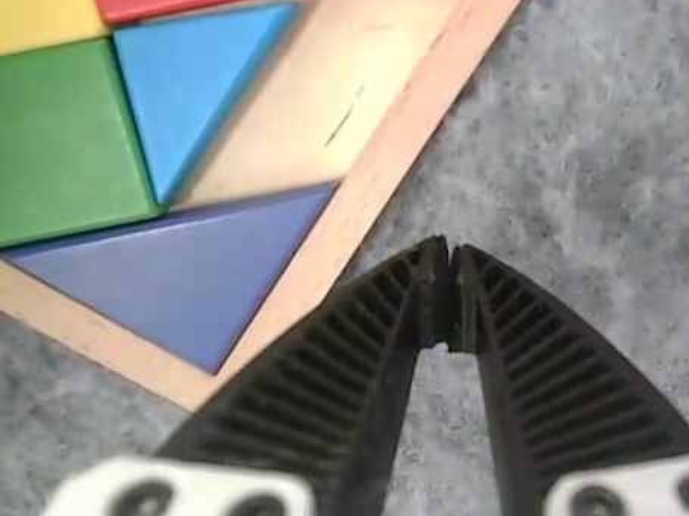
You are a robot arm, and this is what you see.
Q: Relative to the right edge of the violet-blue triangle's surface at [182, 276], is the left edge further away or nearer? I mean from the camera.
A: Further away
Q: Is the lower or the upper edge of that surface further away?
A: The lower edge
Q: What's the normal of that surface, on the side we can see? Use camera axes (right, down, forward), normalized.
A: (-0.14, 0.33, -0.93)
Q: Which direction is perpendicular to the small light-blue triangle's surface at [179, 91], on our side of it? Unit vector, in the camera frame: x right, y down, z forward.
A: (-0.15, 0.33, -0.93)
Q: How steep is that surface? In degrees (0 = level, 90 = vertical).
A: 0°
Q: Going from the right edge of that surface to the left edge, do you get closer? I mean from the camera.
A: No
